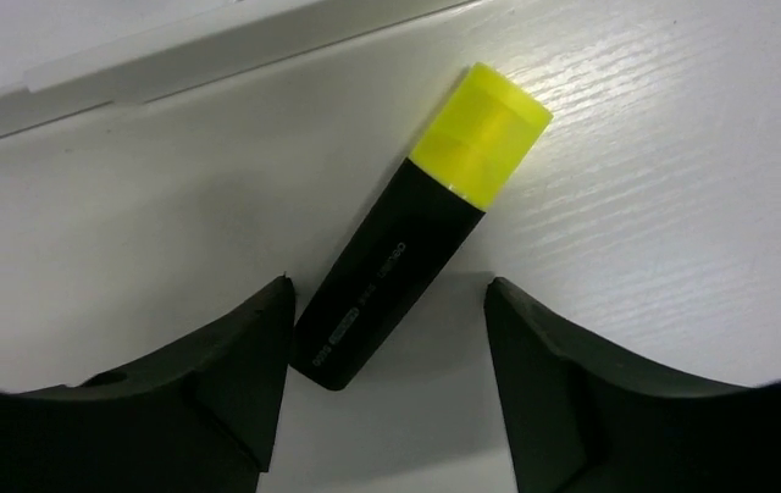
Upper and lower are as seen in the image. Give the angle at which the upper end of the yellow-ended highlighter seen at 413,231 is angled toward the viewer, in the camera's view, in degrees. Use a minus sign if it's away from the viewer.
13
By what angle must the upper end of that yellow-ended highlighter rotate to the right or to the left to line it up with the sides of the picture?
Turn it left by 36 deg
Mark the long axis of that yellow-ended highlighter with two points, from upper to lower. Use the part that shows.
517,86 and 308,377
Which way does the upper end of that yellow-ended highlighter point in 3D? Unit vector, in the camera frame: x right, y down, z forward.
[0.56, -0.79, -0.25]
